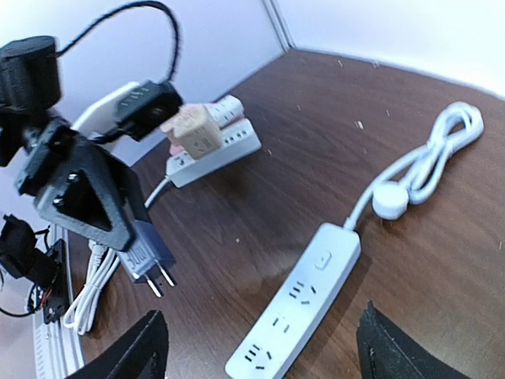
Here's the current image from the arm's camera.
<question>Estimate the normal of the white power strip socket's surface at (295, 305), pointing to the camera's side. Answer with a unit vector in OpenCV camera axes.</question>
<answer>x=-0.39, y=-0.63, z=-0.68</answer>
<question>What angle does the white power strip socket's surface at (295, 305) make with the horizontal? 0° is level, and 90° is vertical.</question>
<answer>0°</answer>
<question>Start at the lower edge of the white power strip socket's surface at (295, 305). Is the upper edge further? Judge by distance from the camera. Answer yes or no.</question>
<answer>yes</answer>
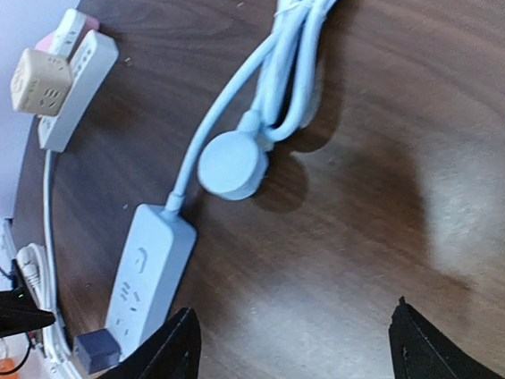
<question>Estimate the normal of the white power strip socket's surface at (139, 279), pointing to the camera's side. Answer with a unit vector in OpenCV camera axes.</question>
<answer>x=-0.52, y=-0.06, z=-0.85</answer>
